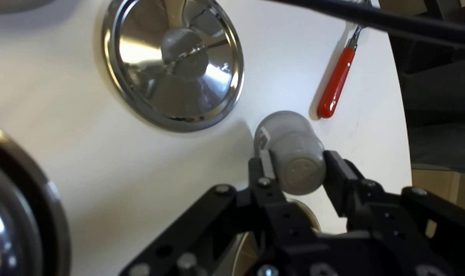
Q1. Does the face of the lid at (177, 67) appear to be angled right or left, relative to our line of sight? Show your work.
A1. Normal (right, down, forward): (0.58, -0.08, -0.81)
Result: Right

